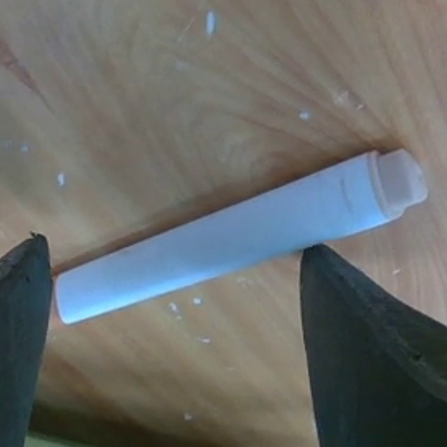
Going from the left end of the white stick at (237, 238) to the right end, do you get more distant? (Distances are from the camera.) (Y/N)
N
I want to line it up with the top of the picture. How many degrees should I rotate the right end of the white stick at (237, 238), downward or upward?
turn it down by 20 degrees
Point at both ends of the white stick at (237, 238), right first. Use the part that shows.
(423, 170) and (54, 304)
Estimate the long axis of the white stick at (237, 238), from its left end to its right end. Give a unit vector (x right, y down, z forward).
[0.79, -0.30, -0.54]
